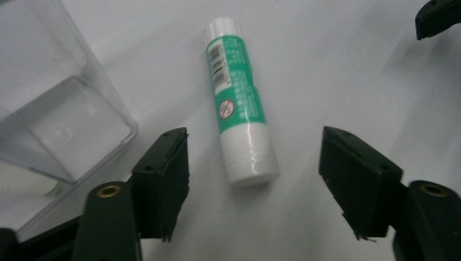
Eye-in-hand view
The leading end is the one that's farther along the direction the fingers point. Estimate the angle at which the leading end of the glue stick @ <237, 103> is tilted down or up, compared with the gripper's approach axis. Up by 50 deg
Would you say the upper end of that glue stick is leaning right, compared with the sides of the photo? Nope
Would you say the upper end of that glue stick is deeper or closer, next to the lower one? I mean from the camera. Deeper
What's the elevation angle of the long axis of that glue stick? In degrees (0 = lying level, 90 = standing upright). 1 deg
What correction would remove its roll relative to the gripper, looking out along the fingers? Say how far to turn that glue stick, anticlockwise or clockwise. Turn it clockwise by 13 deg
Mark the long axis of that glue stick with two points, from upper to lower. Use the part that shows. <219, 17> and <254, 184>
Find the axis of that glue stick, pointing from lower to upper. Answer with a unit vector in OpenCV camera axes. (-0.17, -0.91, 0.38)
